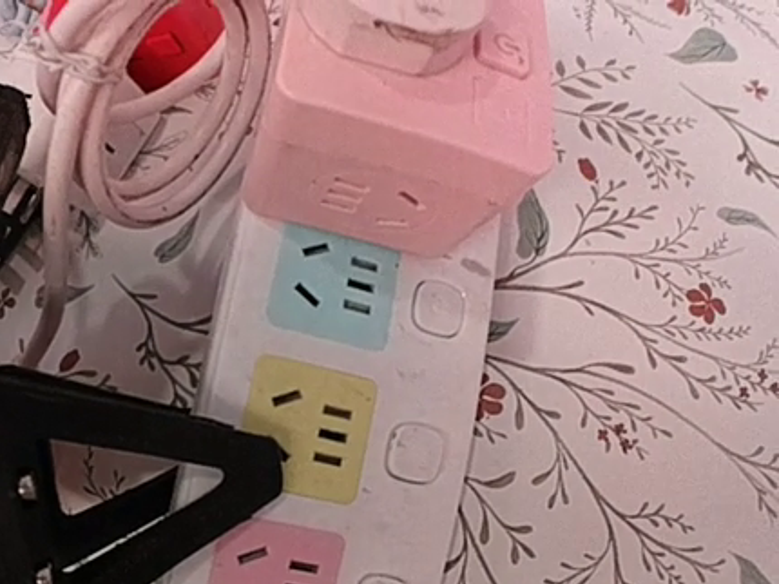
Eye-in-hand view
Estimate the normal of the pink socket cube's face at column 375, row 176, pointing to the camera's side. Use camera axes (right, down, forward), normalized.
x=-0.14, y=0.92, z=-0.36
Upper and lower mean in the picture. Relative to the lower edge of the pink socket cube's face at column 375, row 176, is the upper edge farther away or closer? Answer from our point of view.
Closer
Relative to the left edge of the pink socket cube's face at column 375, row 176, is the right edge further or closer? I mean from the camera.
Closer
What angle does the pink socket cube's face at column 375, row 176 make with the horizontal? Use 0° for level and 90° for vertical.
88°
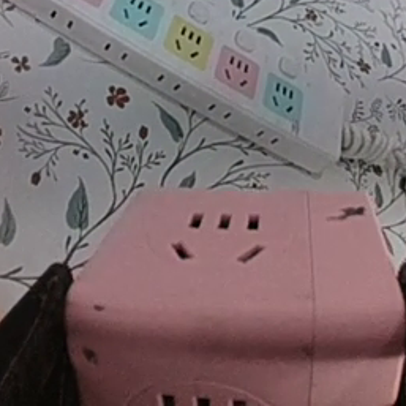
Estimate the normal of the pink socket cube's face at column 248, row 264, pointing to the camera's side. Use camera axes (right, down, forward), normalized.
x=-0.01, y=-0.79, z=-0.61
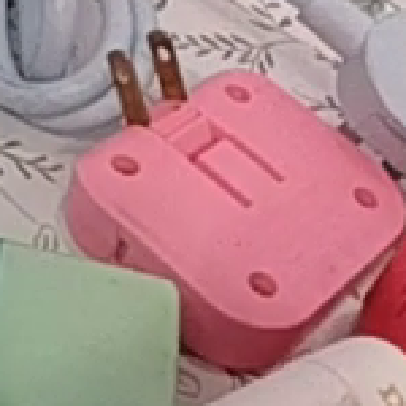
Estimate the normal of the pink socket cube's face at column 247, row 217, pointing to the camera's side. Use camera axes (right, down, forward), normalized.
x=0.26, y=-0.66, z=-0.71
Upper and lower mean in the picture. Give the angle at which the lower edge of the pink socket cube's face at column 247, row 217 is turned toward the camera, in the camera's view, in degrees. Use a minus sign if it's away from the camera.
43
